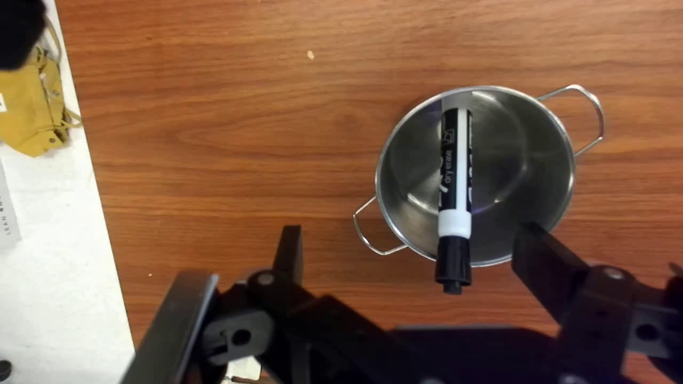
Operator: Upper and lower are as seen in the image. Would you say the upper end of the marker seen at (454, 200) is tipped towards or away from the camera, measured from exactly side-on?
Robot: away
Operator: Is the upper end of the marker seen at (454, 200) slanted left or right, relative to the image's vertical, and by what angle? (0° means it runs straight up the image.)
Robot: 1° right
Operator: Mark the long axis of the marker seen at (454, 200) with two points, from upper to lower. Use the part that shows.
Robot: (456, 108) and (453, 294)
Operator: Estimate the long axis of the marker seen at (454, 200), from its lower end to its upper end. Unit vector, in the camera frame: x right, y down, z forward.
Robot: (0.12, -0.92, 0.38)
